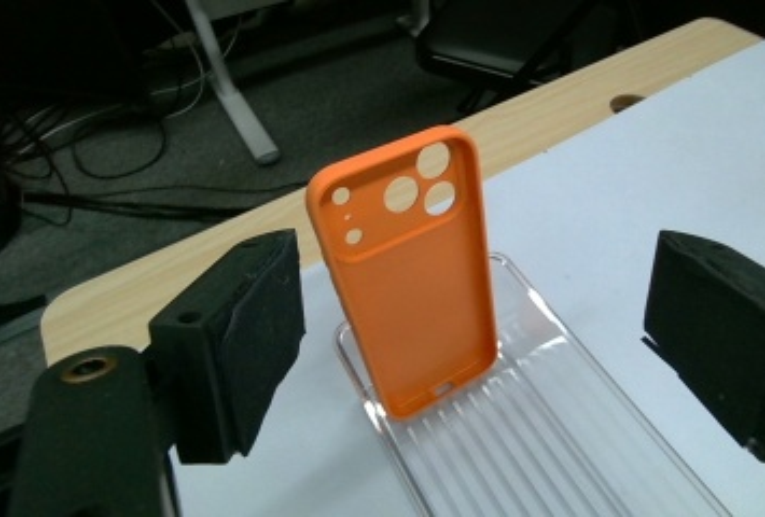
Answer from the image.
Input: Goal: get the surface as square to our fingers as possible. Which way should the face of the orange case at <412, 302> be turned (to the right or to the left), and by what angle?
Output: turn it left by 29°
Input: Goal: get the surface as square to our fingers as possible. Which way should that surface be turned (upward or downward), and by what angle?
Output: turn it up by 13°
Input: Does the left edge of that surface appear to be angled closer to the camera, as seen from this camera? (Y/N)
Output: Y
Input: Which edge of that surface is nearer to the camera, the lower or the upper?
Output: upper
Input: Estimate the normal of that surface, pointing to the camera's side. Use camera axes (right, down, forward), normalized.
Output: (0.37, 0.46, -0.81)
